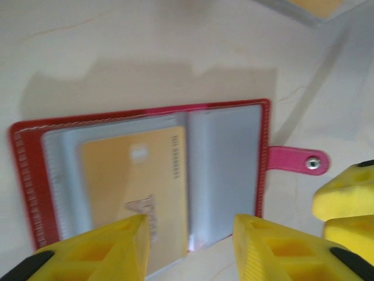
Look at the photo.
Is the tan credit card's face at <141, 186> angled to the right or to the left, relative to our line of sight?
To the right.
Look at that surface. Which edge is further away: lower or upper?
The lower edge.
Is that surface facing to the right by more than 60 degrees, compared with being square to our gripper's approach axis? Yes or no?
No.
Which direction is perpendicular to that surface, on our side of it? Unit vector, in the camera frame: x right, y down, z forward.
[0.58, 0.21, -0.79]
